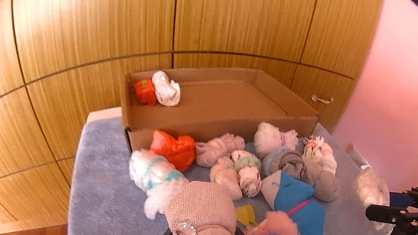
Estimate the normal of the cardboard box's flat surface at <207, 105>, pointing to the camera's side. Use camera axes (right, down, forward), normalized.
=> (0.12, -0.81, -0.57)
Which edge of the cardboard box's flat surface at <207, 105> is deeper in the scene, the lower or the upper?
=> upper
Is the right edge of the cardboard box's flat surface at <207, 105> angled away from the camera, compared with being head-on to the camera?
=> yes
